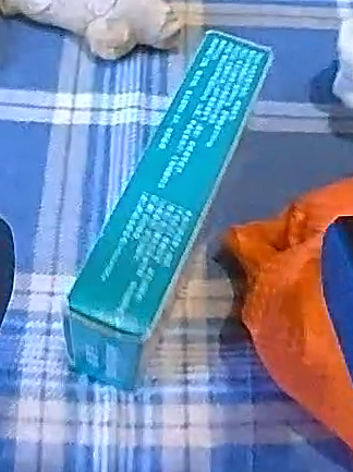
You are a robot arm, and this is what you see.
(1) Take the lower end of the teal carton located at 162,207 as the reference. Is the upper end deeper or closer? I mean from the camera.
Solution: Deeper.
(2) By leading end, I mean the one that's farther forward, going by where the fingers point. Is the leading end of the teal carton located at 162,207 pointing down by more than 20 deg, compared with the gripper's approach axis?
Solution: No.
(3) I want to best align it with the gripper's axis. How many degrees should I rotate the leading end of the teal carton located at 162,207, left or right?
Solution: Turn it left by 25 deg.
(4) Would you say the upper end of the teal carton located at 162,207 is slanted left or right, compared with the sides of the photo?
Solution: Right.
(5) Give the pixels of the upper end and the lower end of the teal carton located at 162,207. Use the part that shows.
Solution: 241,36 and 82,376
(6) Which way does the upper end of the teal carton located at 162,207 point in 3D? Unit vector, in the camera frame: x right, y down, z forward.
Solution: [0.36, -0.83, 0.42]
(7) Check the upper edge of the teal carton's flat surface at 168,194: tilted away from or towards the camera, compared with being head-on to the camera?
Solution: Away.
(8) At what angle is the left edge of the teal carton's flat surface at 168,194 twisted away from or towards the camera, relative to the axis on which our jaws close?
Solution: Towards by 4 deg.
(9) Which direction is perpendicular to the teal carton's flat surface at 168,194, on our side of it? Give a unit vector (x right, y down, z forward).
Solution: [0.09, -0.44, -0.90]
